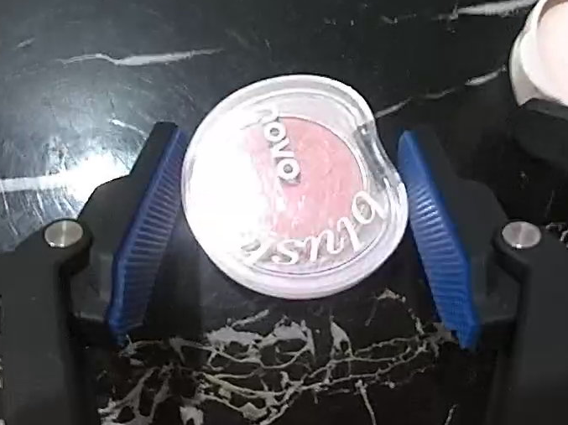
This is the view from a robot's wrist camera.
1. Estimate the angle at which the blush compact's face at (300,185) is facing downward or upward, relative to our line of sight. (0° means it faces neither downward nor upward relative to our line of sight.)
16 degrees upward
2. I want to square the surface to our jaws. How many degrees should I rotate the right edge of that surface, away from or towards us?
turn it 6 degrees towards us
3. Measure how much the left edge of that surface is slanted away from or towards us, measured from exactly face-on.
7 degrees towards us
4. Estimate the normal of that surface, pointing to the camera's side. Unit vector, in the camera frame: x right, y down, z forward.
x=0.10, y=-0.23, z=-0.97
